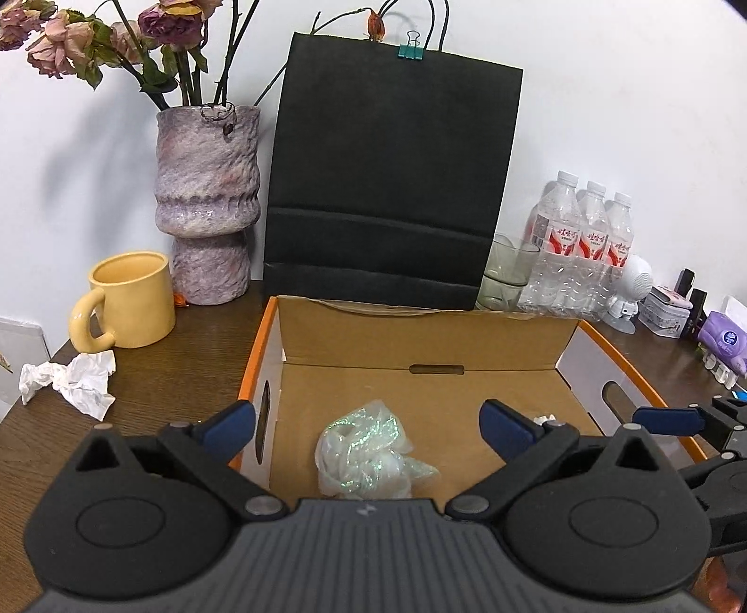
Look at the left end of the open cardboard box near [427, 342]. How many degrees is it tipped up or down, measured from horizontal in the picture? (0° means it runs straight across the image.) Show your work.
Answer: Ends: left [276, 338]; right [576, 342]
Result: Up by 1 degree
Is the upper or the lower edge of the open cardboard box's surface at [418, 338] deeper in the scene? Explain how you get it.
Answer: Normal (right, down, forward): x=0.11, y=0.47, z=-0.88
Result: The lower edge
